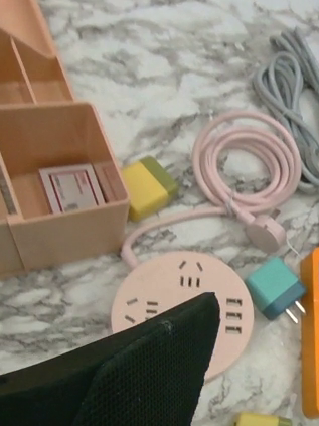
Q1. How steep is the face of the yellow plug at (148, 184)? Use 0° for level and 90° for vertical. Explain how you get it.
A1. Normal (right, down, forward): x=0.09, y=-0.42, z=-0.90
Up: x=0.12, y=-0.44, z=-0.89
Result: 2 deg

